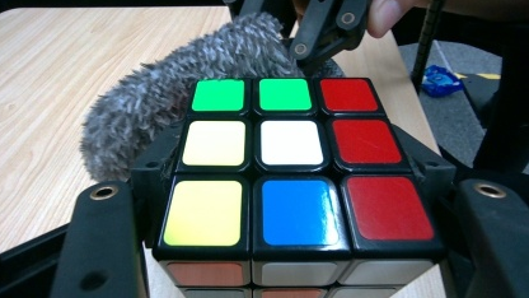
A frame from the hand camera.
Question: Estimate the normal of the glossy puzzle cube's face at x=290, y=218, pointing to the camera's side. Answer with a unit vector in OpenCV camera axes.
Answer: [0.01, -0.63, -0.78]

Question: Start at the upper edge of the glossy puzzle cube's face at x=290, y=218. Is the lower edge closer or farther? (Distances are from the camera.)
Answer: closer

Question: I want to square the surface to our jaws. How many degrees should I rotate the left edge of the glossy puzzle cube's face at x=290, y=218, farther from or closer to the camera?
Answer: 0 degrees

